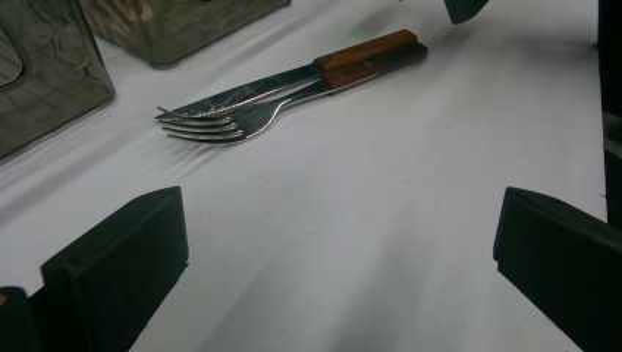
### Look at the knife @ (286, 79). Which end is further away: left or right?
The right end.

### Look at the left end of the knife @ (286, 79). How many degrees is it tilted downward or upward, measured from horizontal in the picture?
Downward by 20 degrees.

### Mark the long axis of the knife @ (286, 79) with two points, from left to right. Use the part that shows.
(160, 126) and (416, 32)

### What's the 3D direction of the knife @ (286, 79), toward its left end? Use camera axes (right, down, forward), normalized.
[-0.83, 0.42, -0.36]

